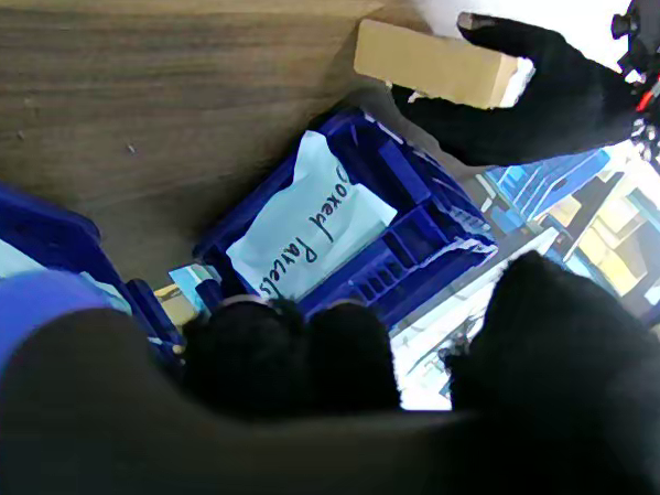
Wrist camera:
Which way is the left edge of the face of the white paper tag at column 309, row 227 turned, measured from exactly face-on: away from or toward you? Away from me
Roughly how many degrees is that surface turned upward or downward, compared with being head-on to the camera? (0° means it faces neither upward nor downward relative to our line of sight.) Downward by 7°
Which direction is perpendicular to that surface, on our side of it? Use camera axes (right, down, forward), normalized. [-0.35, 0.14, -0.93]
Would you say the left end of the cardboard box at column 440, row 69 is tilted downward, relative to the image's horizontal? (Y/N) N
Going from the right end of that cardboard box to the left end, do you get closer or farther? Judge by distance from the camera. Farther
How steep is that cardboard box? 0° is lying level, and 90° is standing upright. 62°
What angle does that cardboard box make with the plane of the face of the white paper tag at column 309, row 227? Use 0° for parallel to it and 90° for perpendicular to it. 12°
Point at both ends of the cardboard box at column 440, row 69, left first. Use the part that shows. column 355, row 45 and column 525, row 93
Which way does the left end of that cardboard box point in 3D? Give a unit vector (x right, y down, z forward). [-0.80, -0.37, 0.48]
